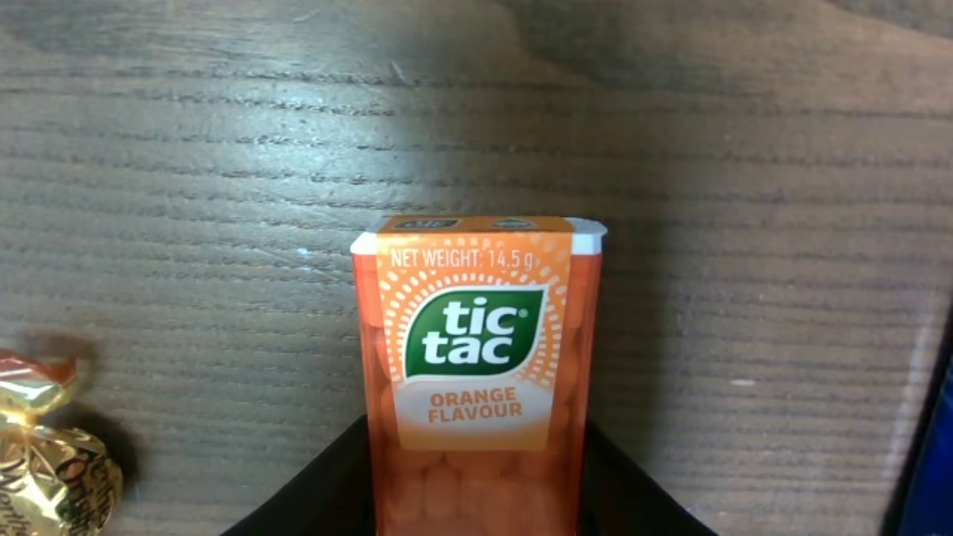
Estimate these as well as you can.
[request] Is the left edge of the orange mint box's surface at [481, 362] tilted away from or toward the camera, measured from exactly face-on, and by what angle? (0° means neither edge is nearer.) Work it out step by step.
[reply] Normal (right, down, forward): [0.02, 0.19, -0.98]
Result: 2° toward
